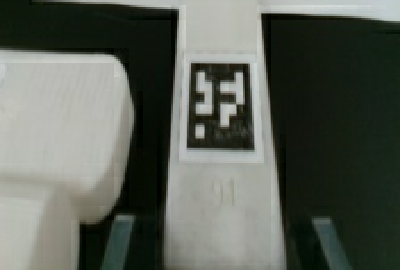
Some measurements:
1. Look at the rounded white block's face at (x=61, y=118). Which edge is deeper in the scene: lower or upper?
The upper edge
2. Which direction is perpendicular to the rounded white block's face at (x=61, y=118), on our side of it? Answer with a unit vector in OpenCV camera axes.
x=-0.04, y=-0.59, z=-0.80
